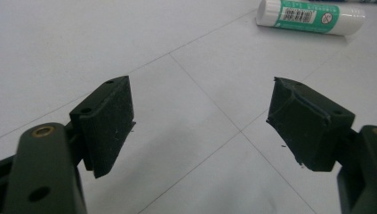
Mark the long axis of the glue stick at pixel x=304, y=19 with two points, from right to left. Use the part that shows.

x=363, y=22 and x=256, y=16

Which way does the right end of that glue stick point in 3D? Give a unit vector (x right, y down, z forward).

[1.00, 0.06, -0.02]

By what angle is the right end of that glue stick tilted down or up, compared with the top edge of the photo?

3 deg down.

